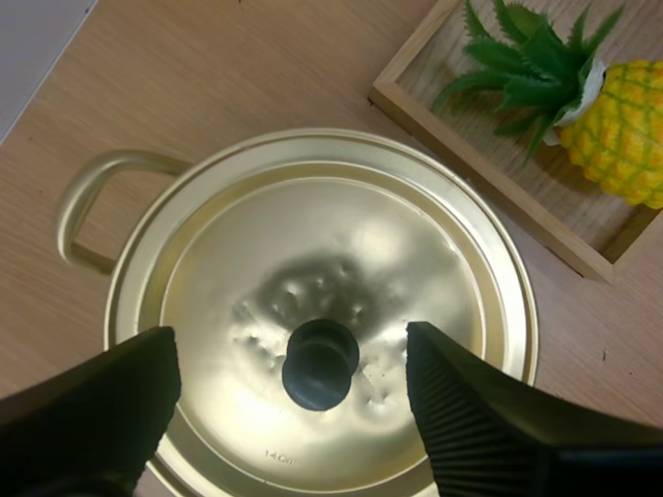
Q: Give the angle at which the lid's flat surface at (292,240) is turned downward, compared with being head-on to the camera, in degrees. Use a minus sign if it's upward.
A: 4
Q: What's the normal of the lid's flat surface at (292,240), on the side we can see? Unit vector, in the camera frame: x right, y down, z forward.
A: (-0.04, 0.08, -1.00)
